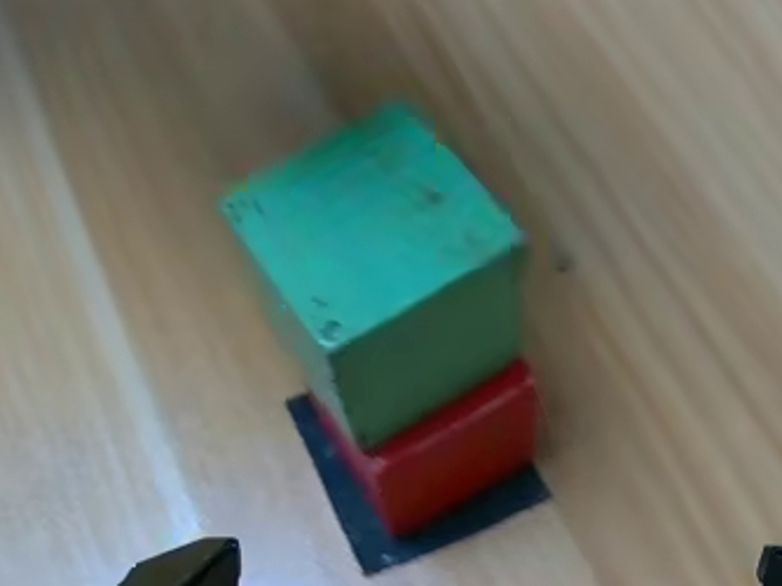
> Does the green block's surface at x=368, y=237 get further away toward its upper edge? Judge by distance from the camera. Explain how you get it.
Normal (right, down, forward): [-0.12, -0.60, -0.79]
Result: yes
